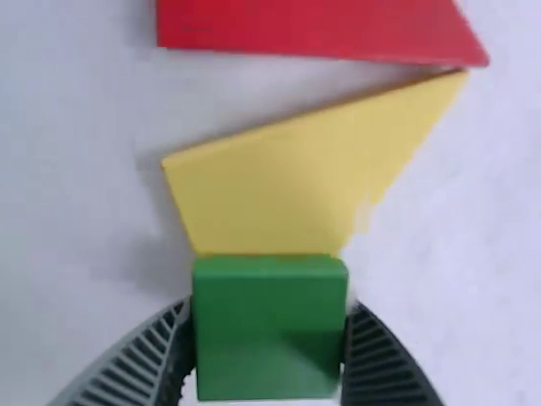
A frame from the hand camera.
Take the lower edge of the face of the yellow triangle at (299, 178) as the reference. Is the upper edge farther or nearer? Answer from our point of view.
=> Nearer.
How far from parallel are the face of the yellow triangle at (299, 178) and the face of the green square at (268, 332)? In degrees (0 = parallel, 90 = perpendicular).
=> 5 degrees.
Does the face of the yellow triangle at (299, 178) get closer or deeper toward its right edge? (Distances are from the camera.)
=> Deeper.
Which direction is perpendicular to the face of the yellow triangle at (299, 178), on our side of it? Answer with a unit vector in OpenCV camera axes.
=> x=0.09, y=0.39, z=-0.92
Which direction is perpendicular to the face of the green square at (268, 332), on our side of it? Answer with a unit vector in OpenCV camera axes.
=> x=0.09, y=0.31, z=-0.95
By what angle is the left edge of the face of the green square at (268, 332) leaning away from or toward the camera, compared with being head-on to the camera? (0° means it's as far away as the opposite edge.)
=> Toward by 6 degrees.
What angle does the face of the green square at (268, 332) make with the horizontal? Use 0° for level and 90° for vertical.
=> 4 degrees.
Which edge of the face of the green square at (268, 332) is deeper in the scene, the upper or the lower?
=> Lower.
